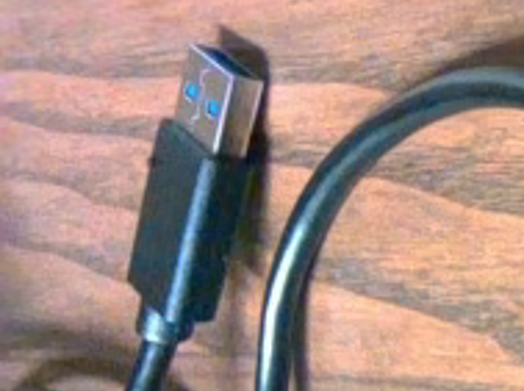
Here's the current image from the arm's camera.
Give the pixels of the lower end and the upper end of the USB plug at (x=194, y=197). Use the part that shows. (x=161, y=341) and (x=228, y=53)
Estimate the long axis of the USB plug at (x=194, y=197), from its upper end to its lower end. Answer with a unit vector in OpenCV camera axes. x=-0.23, y=0.86, z=0.46
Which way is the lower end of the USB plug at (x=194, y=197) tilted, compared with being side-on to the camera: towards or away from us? Away from us
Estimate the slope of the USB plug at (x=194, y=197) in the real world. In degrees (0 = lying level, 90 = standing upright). 7 deg
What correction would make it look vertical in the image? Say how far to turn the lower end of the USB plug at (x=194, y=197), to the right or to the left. Turn it to the right by 13 deg
